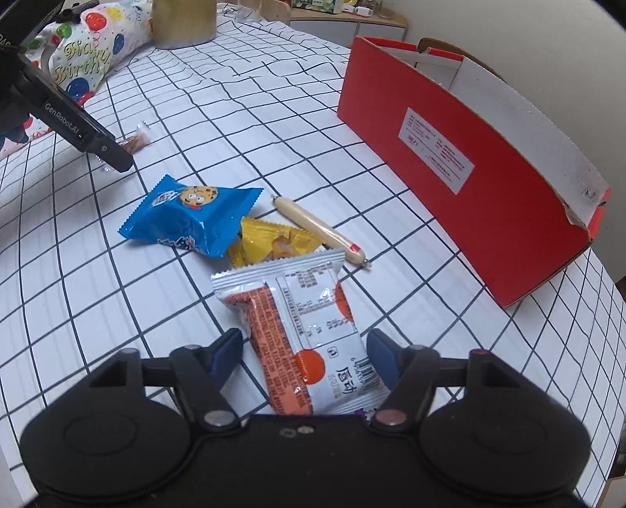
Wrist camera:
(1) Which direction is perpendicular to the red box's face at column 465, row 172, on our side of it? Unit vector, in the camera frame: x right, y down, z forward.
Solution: [-0.87, 0.37, -0.32]
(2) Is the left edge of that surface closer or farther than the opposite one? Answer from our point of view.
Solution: Farther.
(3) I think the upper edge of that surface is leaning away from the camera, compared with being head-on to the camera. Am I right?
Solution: No.
